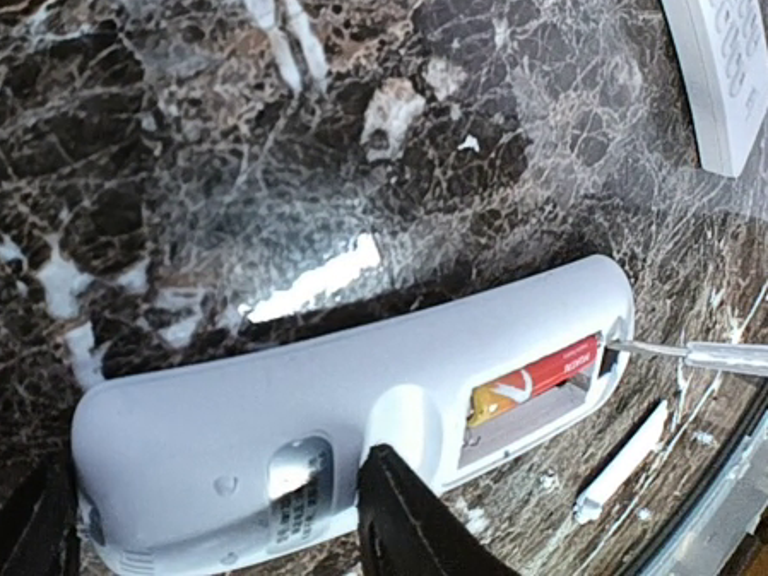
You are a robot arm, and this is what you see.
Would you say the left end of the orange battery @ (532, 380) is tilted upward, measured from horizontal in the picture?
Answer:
nope
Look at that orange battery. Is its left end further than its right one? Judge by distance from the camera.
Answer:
nope
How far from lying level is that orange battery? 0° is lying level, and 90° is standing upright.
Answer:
2 degrees
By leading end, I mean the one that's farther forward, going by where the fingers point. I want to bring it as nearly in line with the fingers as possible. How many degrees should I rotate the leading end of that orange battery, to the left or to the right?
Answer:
turn it 72 degrees to the left
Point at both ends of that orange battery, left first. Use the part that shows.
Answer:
(462, 412) and (600, 345)
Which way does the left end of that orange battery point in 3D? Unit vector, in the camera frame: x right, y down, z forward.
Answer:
(-0.83, 0.20, -0.52)
